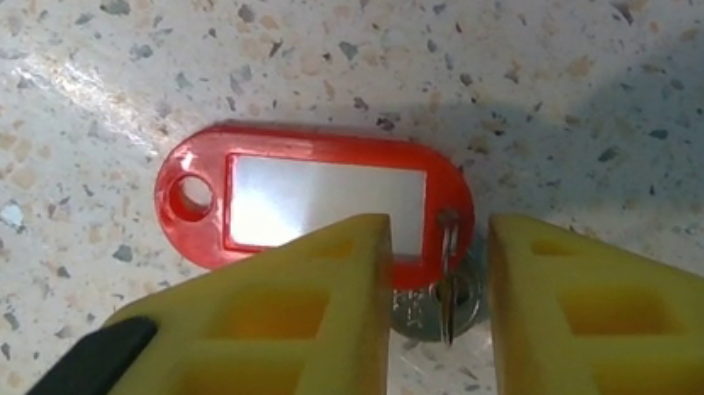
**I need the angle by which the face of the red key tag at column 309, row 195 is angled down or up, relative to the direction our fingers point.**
21° up

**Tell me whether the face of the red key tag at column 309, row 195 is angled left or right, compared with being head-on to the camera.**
left

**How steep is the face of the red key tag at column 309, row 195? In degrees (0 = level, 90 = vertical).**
1°

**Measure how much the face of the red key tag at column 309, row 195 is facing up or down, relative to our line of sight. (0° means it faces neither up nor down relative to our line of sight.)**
22° down

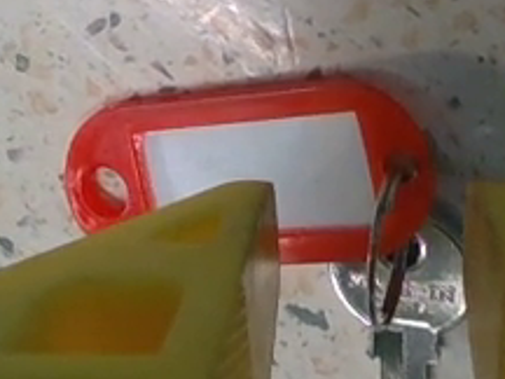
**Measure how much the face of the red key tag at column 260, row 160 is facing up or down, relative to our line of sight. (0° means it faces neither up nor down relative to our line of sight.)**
25° down

